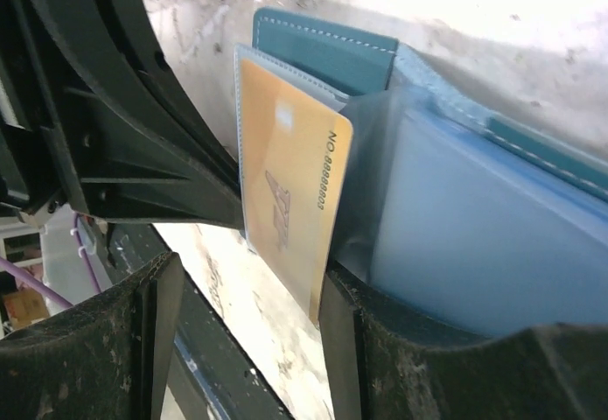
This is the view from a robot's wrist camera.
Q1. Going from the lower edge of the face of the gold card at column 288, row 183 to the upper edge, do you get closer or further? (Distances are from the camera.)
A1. Closer

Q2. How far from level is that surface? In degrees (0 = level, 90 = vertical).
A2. 15 deg

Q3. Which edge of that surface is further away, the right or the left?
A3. Left

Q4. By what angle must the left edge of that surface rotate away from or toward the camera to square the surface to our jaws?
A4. Turn it toward the camera by 59 deg

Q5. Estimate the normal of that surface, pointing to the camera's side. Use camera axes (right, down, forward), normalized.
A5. x=-0.80, y=0.32, z=-0.50

